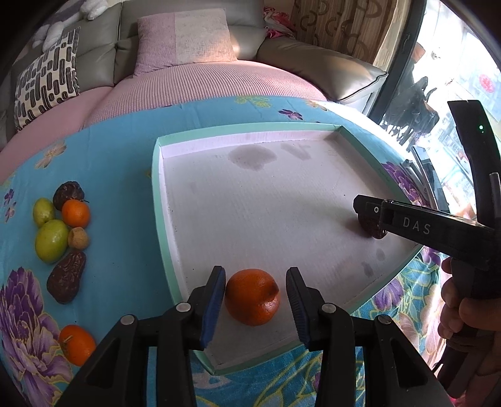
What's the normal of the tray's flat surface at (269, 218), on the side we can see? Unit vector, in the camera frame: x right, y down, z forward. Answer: x=0.14, y=-0.60, z=-0.79
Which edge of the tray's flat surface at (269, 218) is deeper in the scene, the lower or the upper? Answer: Upper.
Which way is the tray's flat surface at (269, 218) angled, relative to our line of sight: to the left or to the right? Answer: Right.
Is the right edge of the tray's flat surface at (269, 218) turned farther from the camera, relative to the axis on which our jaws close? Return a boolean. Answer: True
